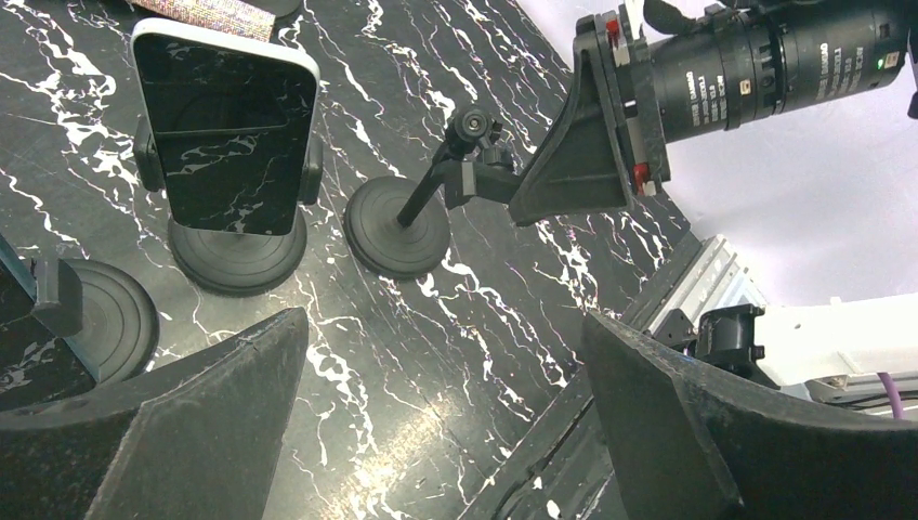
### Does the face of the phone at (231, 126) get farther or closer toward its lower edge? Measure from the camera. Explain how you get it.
Normal (right, down, forward): [0.12, 0.88, -0.47]
Result: Farther.

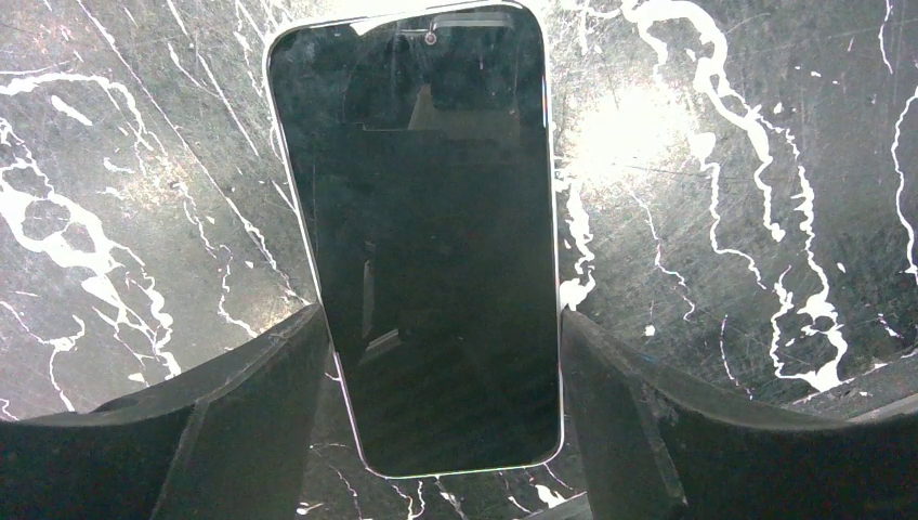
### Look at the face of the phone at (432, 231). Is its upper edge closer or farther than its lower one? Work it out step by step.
Normal (right, down, forward): [0.03, 0.33, -0.94]
Result: Closer.

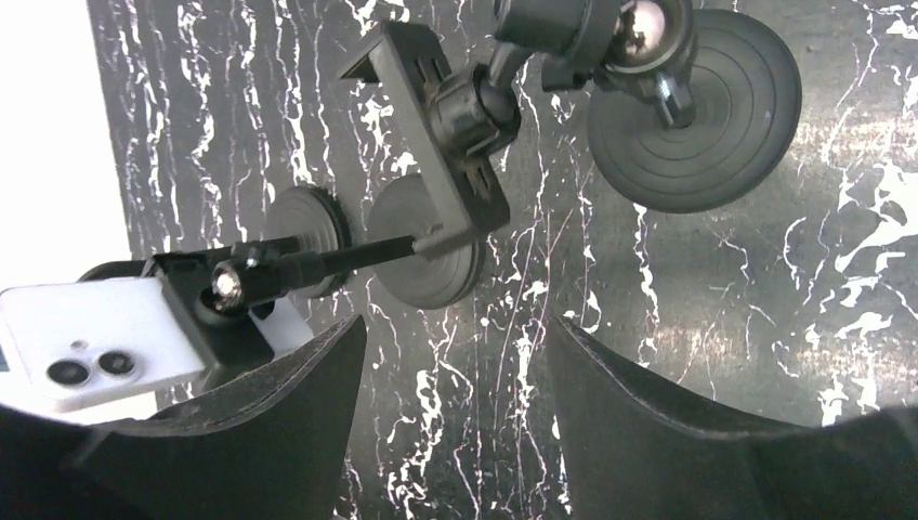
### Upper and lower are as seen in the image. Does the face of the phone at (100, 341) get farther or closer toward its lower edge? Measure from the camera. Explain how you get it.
Normal (right, down, forward): [0.57, -0.73, -0.38]
Result: Closer.

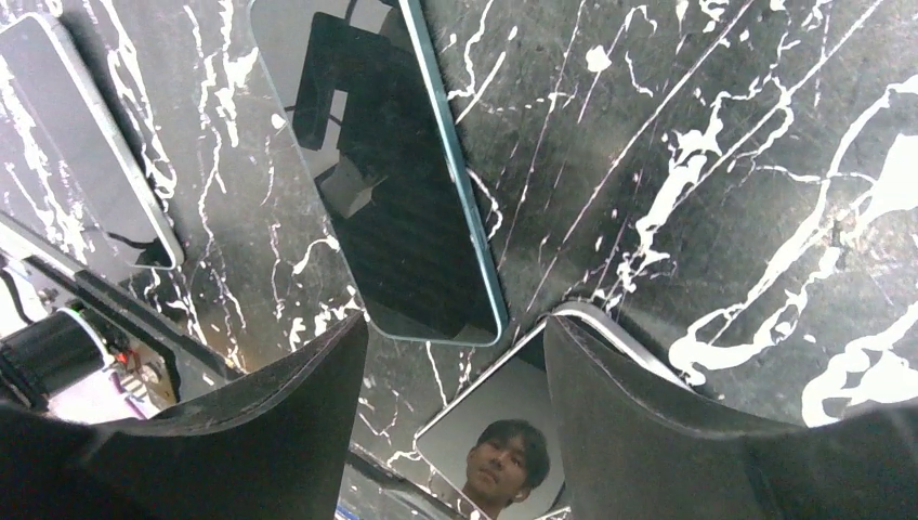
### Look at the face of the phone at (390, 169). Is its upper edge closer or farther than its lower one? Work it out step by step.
Normal (right, down, forward): [-0.50, 0.43, -0.75]
Result: Closer.

